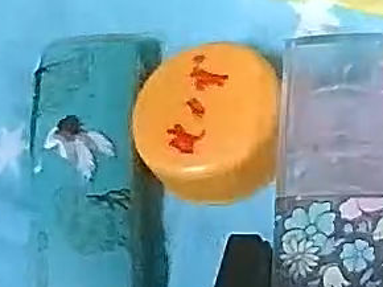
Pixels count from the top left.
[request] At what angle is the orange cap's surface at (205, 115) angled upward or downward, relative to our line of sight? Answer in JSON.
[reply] {"direction": "up", "degrees": 26}
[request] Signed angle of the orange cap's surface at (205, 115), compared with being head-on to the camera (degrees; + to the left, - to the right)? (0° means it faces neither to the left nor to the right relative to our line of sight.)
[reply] 22
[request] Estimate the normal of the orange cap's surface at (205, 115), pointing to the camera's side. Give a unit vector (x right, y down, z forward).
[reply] (-0.36, -0.38, -0.85)
